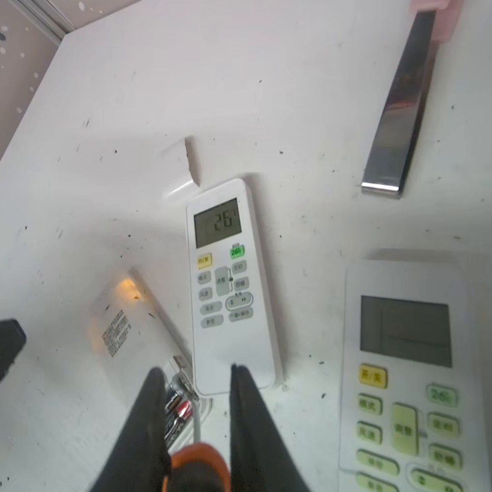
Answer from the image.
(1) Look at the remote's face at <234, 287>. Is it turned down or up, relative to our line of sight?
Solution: up
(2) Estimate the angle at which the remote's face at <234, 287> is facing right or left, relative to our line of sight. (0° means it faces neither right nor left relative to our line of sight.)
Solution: 30 deg left
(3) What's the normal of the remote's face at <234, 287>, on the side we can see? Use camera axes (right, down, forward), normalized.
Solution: x=-0.45, y=-0.30, z=-0.84
